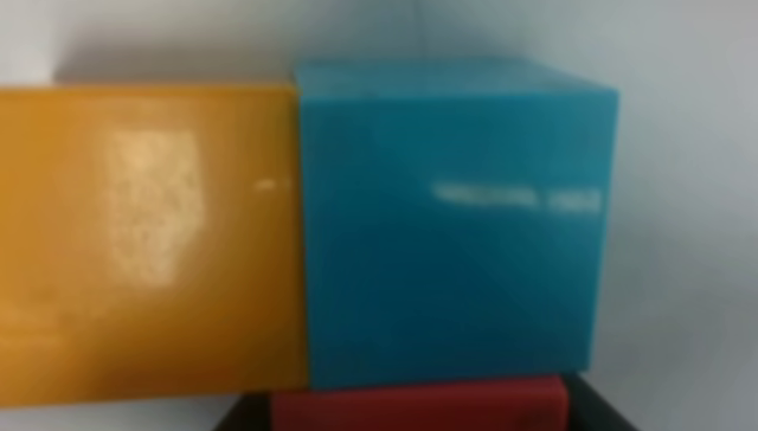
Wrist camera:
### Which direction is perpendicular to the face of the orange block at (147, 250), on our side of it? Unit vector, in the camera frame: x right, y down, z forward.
x=0.11, y=0.23, z=-0.97

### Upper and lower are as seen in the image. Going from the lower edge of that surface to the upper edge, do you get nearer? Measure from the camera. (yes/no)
Yes.

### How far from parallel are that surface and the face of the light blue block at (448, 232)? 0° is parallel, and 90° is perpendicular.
2 deg.

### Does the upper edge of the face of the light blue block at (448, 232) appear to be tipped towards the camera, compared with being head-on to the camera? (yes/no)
Yes.

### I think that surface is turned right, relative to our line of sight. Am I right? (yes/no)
Yes.

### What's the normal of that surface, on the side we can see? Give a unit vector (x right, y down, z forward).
x=0.12, y=0.27, z=-0.95

